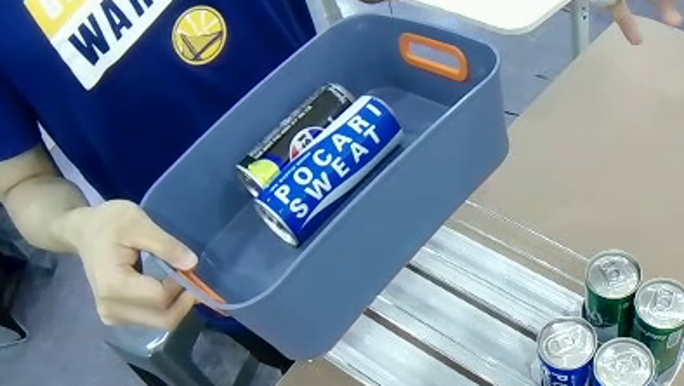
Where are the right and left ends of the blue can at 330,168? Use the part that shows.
391,110 and 271,228
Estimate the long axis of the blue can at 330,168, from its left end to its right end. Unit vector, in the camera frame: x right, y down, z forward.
(0.68, -0.69, 0.24)
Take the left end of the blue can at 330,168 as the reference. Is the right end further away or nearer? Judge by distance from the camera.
Further away
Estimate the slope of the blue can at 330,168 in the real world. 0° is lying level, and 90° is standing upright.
2°
